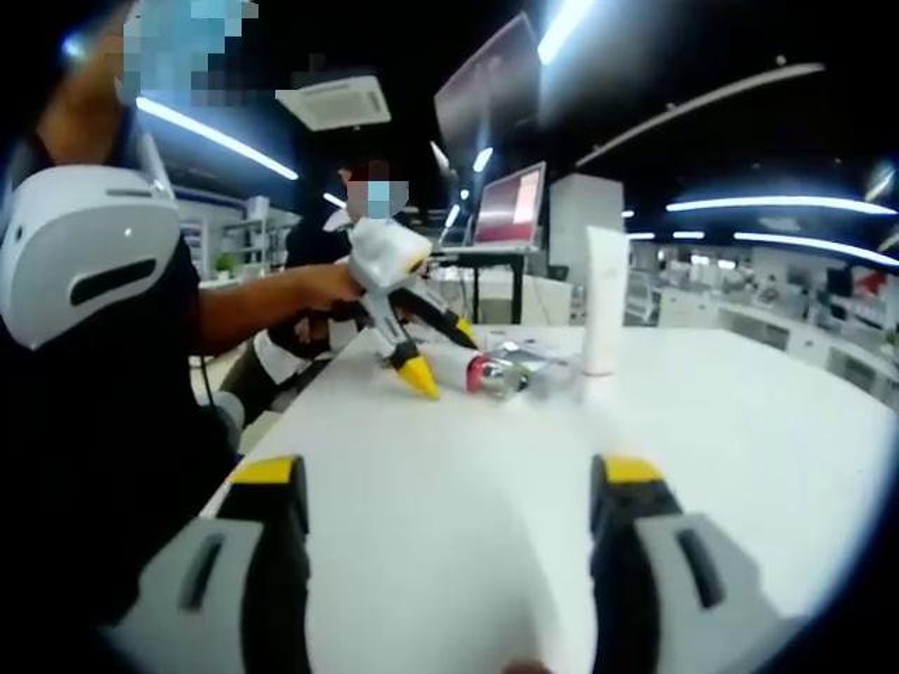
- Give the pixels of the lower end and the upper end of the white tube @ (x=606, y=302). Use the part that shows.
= (x=595, y=376) and (x=610, y=228)
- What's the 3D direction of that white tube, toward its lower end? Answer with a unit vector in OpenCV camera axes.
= [-0.05, 0.97, 0.22]
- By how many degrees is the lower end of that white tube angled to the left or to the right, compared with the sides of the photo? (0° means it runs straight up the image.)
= 6° left
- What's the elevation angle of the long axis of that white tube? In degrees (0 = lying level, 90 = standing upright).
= 87°
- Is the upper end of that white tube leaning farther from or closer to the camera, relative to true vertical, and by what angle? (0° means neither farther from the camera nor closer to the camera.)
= 3° farther
